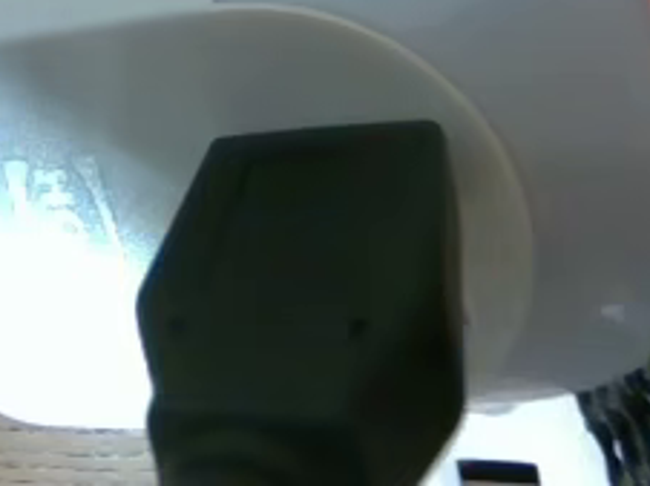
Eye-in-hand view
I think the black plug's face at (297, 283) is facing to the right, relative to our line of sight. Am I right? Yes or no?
no

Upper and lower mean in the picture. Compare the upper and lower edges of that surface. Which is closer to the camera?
the lower edge

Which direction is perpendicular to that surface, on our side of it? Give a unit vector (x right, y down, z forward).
x=-0.11, y=-0.86, z=-0.50

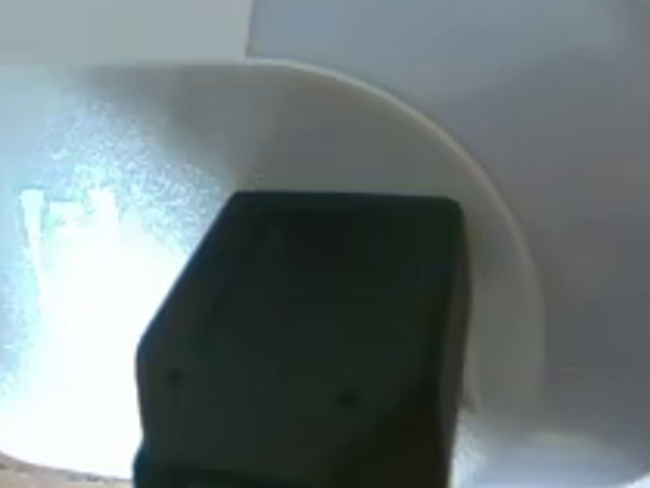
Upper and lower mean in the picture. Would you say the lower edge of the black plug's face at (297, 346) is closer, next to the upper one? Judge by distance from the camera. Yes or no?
yes

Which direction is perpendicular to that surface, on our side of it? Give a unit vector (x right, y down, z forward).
x=-0.03, y=-0.89, z=-0.45

